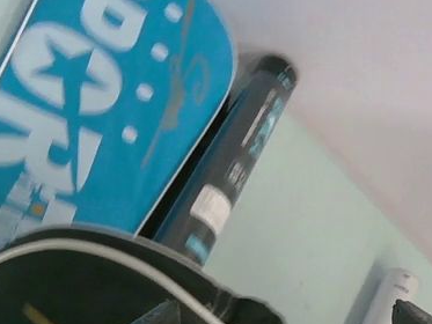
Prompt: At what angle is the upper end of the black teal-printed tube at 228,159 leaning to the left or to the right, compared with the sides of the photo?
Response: 29 degrees right.

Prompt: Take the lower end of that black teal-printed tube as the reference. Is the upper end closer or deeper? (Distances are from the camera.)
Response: Deeper.

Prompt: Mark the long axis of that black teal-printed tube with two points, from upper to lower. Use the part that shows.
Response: 284,60 and 176,253

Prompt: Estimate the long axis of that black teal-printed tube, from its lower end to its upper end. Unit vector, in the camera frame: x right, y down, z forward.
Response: x=0.40, y=-0.67, z=0.63

